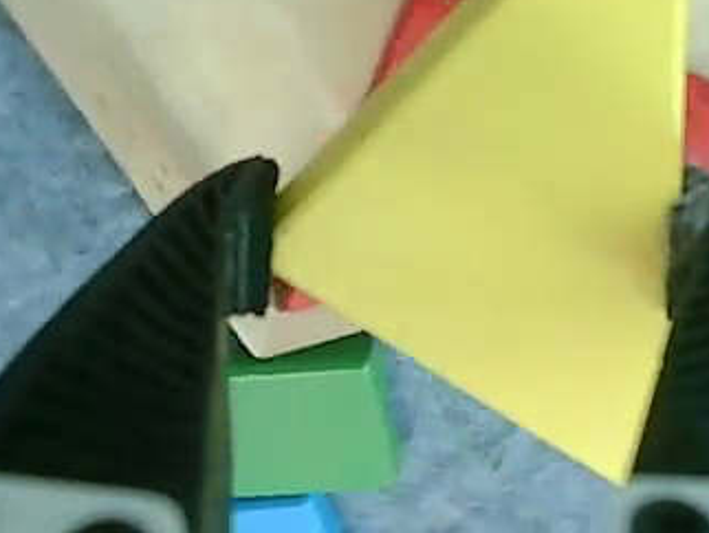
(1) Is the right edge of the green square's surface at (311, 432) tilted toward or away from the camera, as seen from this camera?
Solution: toward
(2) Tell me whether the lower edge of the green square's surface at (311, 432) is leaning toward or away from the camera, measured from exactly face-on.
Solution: away
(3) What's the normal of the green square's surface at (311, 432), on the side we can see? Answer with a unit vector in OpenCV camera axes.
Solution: x=-0.11, y=0.66, z=-0.74
